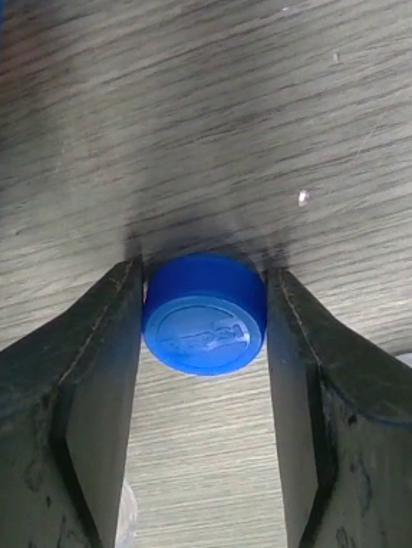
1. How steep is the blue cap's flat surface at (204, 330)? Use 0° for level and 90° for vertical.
5°
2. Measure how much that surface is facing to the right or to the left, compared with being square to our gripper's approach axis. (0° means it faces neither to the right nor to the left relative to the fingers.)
to the left by 3°
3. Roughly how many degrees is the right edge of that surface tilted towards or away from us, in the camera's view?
towards us by 5°
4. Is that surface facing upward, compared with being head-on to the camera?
no
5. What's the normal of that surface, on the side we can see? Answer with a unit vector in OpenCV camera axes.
x=-0.06, y=0.59, z=-0.80
